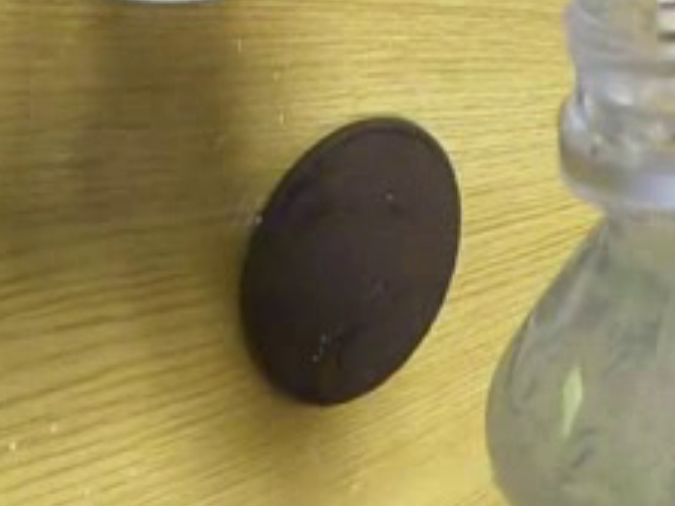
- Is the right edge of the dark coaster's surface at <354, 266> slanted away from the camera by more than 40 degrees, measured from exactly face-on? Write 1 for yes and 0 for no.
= 1
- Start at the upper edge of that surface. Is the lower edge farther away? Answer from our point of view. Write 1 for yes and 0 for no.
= 1
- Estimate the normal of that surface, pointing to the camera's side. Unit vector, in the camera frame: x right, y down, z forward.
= x=0.74, y=0.23, z=-0.63
